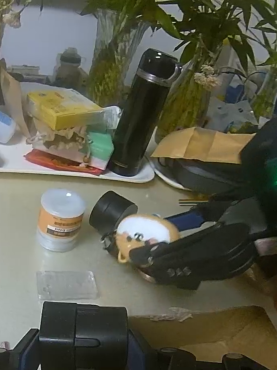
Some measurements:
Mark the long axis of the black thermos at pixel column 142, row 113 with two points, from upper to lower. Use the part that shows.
column 161, row 51 and column 122, row 176
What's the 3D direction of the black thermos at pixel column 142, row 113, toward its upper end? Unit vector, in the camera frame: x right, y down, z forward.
[0.30, -0.81, -0.51]
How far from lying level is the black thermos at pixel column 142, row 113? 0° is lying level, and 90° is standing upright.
87 degrees
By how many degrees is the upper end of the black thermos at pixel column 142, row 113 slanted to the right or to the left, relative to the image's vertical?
17 degrees right
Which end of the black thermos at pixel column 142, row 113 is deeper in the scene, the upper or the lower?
Lower
